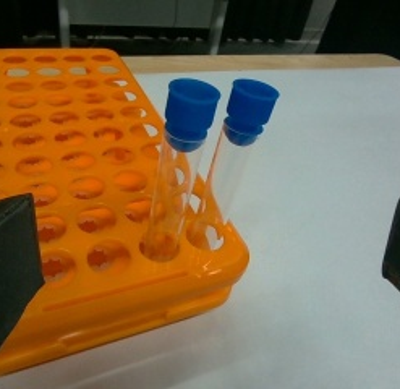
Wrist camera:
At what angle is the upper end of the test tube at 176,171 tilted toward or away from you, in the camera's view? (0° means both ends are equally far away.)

40 degrees toward me

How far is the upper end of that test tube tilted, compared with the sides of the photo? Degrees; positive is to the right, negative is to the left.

11

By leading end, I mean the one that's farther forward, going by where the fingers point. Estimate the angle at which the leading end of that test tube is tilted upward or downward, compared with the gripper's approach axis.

66 degrees downward

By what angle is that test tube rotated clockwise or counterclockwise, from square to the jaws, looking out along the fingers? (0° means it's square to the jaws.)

10 degrees clockwise

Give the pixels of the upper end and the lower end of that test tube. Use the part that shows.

195,79 and 158,260

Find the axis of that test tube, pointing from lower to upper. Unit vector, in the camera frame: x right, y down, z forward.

(0.20, -0.74, -0.64)

